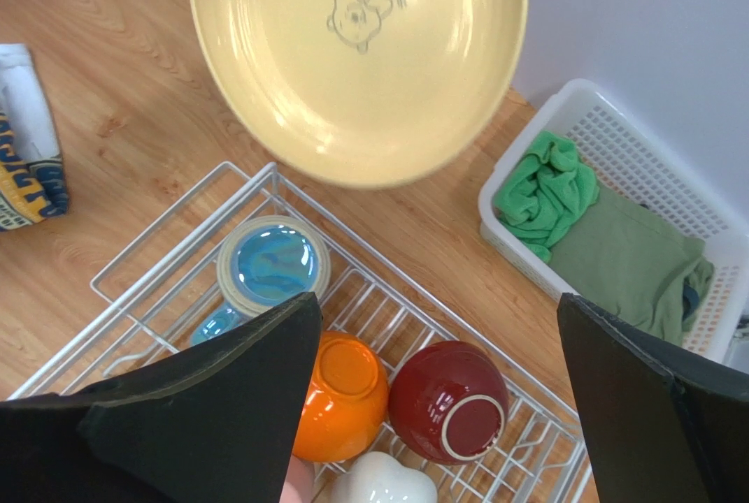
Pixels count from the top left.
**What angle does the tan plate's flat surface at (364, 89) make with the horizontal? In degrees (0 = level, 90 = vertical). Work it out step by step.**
Normal (right, down, forward): x=-0.35, y=0.03, z=-0.94
Up: x=0.18, y=-0.26, z=-0.95
Result: 35°

